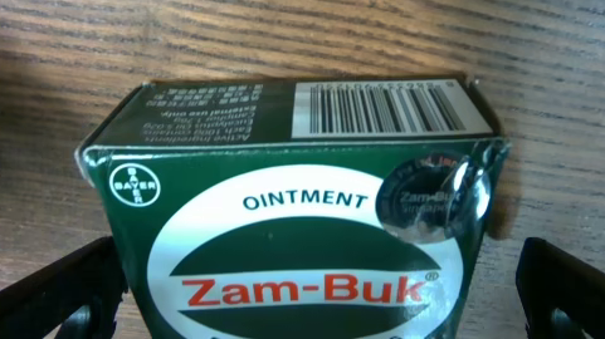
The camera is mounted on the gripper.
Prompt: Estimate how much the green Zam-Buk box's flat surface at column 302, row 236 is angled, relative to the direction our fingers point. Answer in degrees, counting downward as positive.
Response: 1

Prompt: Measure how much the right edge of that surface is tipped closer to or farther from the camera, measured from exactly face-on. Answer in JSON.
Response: {"direction": "closer", "degrees": 3}

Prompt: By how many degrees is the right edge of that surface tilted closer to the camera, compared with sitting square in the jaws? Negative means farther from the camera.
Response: -1

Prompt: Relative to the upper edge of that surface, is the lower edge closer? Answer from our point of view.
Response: nope

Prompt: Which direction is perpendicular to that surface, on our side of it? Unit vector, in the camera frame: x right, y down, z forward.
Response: [-0.04, 0.57, -0.82]

